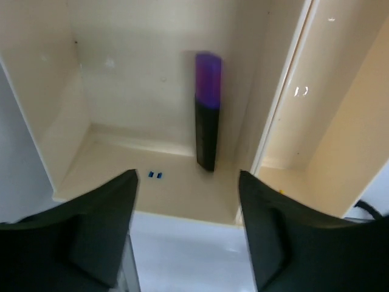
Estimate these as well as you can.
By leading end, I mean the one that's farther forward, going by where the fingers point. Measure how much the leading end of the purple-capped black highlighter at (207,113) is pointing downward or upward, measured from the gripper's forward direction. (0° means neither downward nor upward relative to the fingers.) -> 72° up
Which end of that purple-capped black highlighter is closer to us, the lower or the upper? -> upper
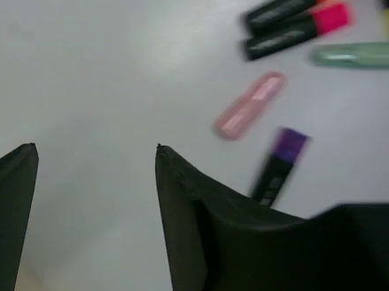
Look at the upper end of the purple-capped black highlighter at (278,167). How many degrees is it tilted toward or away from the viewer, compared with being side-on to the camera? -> 0°
